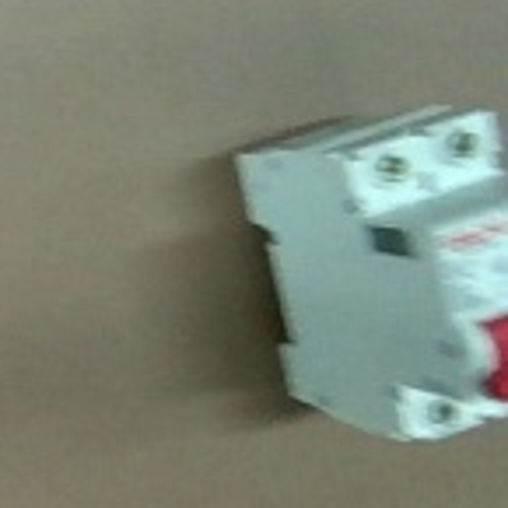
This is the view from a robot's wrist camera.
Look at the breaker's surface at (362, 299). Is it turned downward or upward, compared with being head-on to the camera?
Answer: Downward.
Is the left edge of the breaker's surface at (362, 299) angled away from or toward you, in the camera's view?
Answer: Away from me.
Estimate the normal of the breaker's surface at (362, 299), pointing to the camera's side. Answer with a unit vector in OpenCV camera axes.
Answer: [-0.81, 0.30, -0.50]
